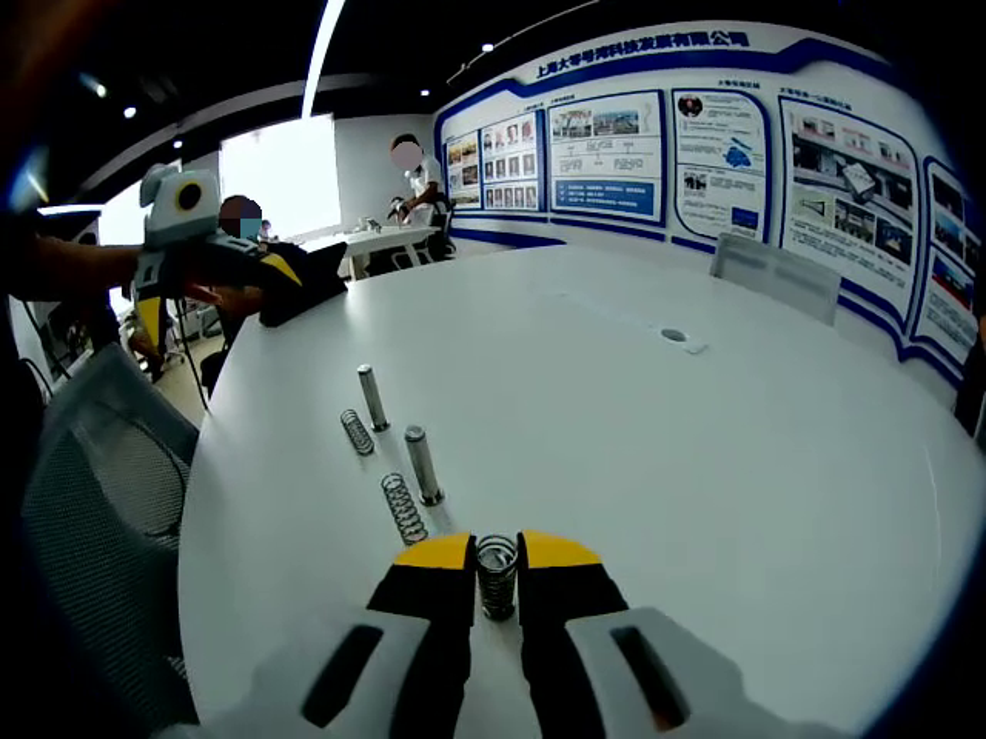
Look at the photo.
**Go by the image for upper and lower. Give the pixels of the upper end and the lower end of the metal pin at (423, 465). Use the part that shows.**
(412, 425) and (434, 505)

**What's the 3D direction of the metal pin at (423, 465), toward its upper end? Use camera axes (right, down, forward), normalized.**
(-0.04, -0.86, -0.50)

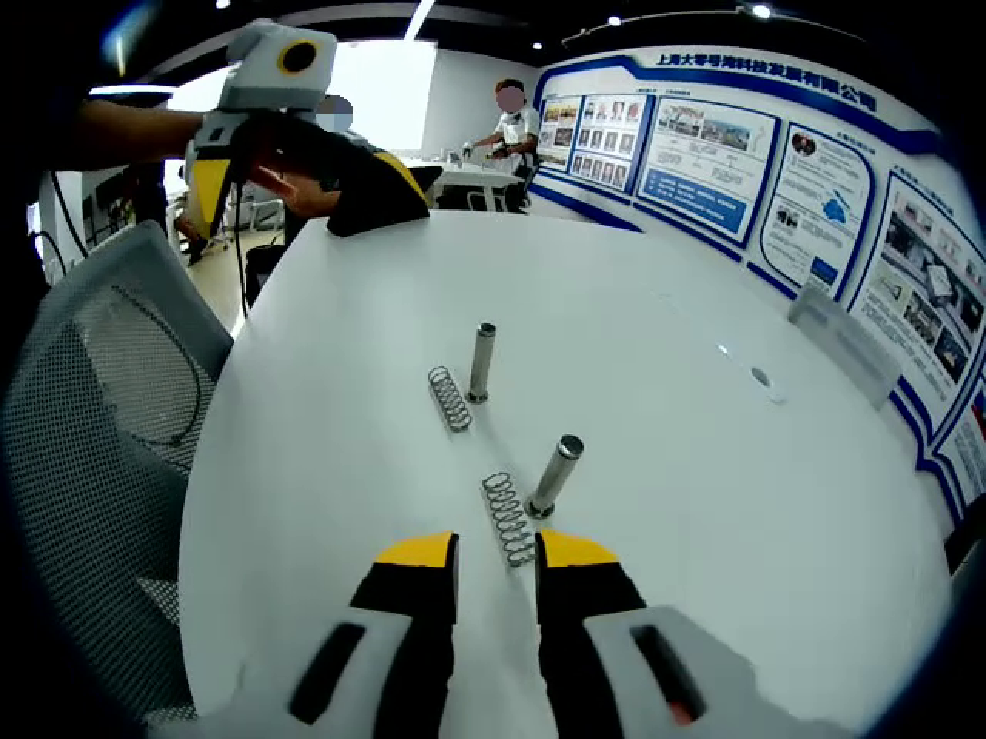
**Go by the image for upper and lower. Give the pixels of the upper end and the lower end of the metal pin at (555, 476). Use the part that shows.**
(575, 435) and (533, 517)

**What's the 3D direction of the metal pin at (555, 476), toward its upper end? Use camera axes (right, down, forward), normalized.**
(0.13, -0.78, -0.62)

